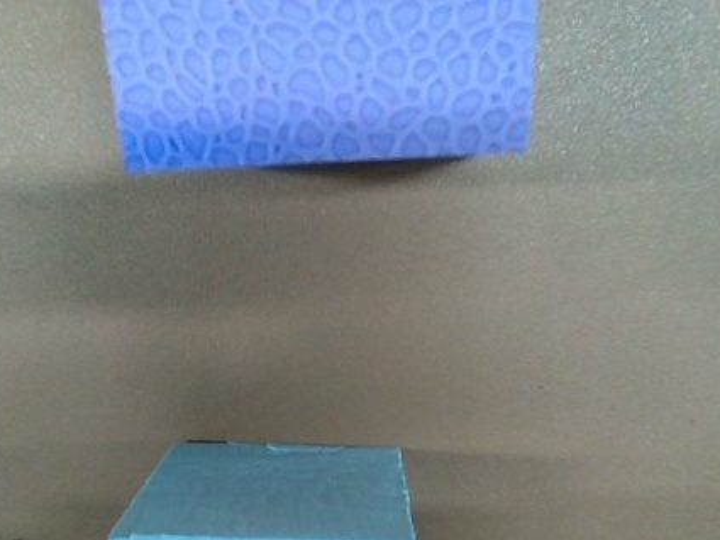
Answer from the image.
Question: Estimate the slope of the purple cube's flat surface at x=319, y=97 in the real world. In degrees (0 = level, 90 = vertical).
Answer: 1°

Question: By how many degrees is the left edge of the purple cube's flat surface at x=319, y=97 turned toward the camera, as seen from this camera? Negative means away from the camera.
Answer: -6

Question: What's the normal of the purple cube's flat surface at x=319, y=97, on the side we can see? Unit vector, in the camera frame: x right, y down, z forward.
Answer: x=-0.04, y=0.15, z=-0.99

